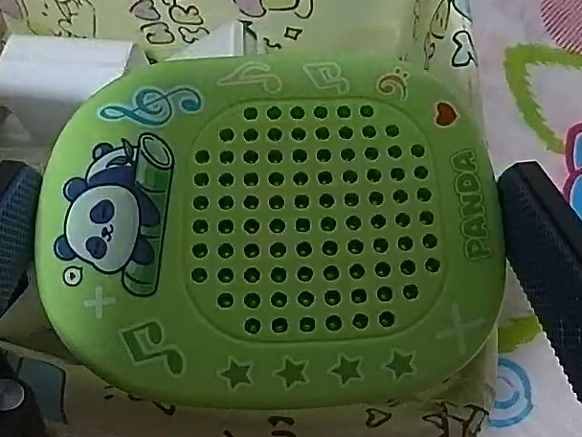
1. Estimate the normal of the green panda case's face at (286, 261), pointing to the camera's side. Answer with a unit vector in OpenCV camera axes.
x=0.04, y=-0.28, z=-0.96
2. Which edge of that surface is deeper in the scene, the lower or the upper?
upper
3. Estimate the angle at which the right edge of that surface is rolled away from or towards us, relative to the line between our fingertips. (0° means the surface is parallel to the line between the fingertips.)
0°
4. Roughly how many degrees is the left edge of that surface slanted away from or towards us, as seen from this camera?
towards by 2°
